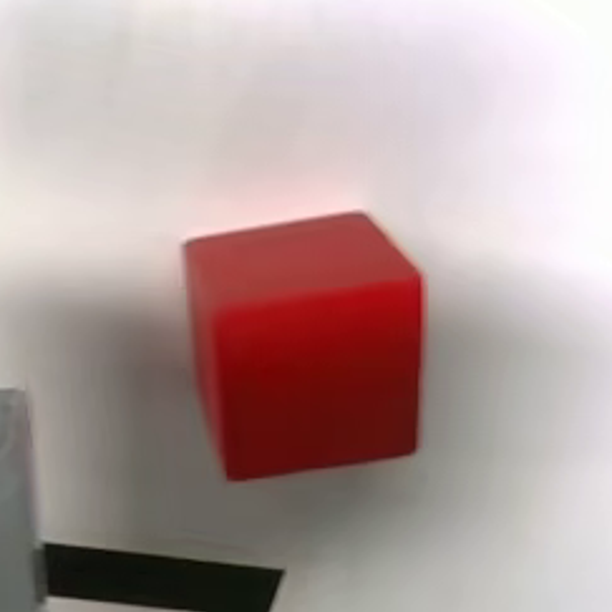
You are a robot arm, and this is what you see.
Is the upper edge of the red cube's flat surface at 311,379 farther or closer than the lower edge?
Closer
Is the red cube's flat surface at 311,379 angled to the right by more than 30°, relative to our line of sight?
Nope
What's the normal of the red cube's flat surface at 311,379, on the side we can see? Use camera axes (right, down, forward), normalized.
[0.26, 0.36, -0.90]
